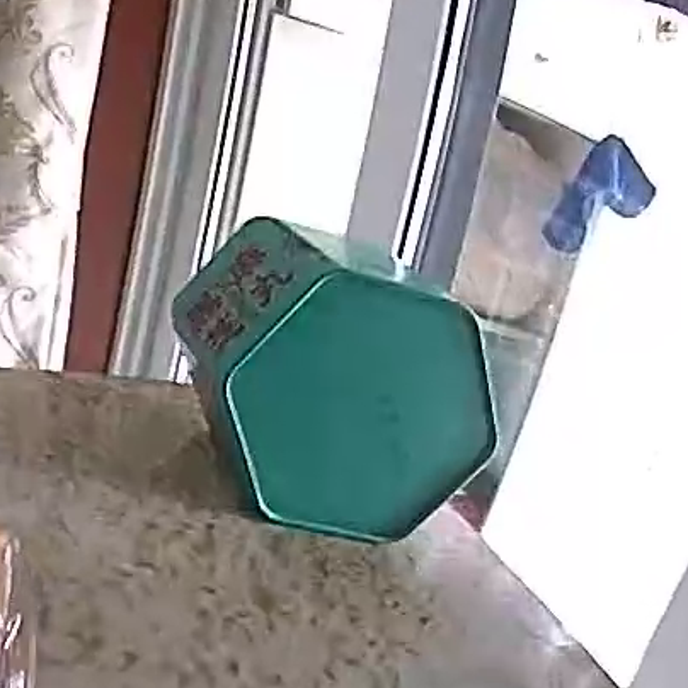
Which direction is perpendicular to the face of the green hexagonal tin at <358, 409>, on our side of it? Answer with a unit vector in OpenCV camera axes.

(0.32, 0.31, -0.90)

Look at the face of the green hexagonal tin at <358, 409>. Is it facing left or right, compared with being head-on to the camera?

right

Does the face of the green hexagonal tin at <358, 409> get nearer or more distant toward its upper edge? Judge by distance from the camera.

nearer

